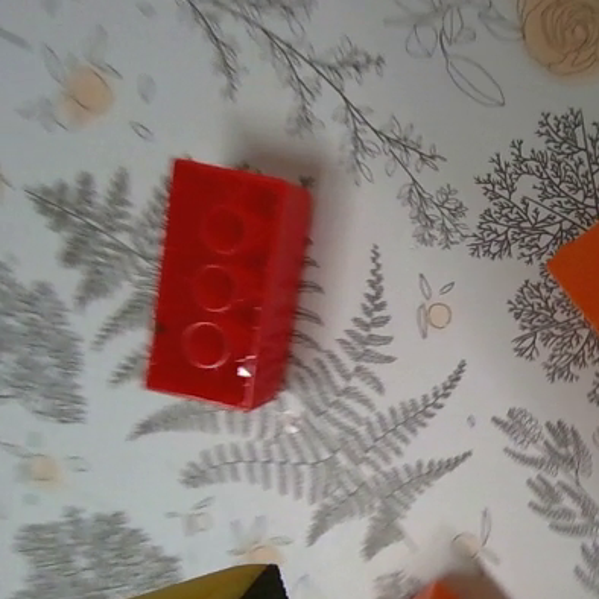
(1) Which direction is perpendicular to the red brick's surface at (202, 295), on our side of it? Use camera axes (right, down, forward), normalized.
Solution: x=-0.35, y=0.03, z=-0.94
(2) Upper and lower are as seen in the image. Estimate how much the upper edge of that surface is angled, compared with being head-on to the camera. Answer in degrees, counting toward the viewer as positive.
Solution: 2
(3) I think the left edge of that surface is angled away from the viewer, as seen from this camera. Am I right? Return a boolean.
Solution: True
